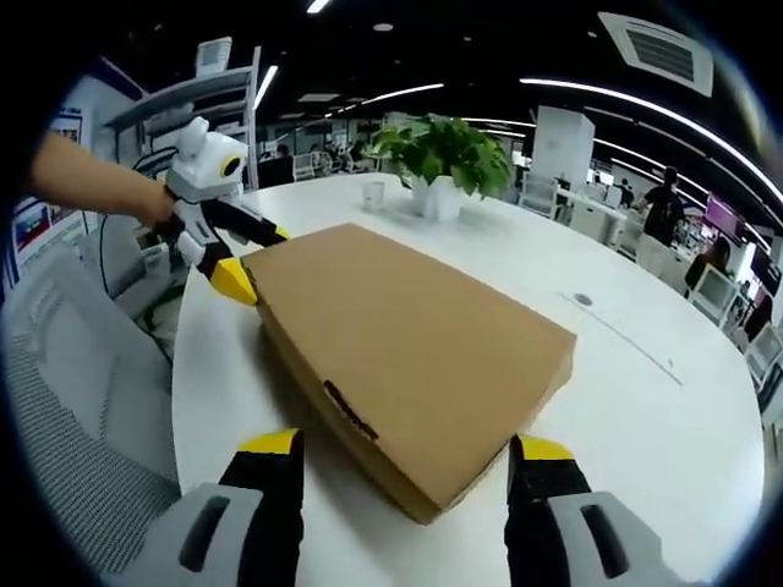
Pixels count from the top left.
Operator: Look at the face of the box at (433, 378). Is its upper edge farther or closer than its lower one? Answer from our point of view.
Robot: farther
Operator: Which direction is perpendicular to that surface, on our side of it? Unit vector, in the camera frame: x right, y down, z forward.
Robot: (-0.08, -0.83, -0.56)
